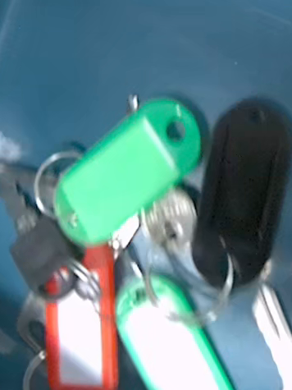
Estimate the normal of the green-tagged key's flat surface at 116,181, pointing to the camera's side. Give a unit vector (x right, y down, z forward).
(-0.26, 0.17, -0.95)
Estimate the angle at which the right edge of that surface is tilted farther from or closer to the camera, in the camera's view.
18 deg closer to the camera
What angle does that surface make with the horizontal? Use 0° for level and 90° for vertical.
12 deg
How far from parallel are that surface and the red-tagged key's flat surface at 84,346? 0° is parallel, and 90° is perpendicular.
4 deg
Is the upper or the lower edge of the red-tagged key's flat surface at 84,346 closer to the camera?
the upper edge
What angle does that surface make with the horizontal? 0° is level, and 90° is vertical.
7 deg
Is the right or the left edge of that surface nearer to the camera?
the right edge
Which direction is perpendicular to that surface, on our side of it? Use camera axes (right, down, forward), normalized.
(-0.29, 0.11, -0.95)
